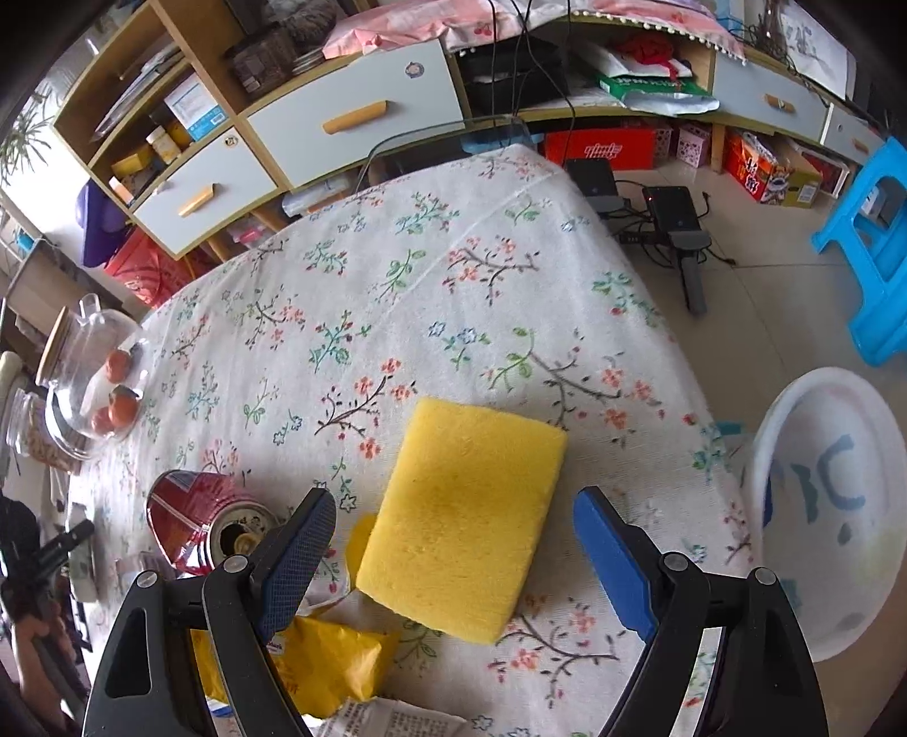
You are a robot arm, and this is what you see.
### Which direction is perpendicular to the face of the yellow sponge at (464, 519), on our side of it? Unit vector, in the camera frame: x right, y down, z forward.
(-0.23, -0.40, -0.89)

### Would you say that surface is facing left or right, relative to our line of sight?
left

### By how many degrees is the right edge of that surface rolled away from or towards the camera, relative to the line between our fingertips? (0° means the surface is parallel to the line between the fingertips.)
13° towards the camera

